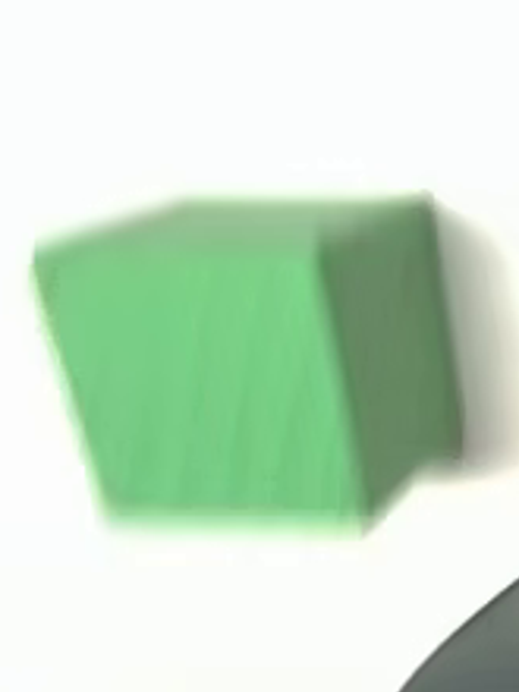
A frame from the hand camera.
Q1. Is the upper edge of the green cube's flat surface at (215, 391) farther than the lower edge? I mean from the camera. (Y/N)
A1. N

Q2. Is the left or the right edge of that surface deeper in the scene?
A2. Left

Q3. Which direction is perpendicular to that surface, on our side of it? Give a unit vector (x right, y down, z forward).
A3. (-0.44, 0.28, -0.85)

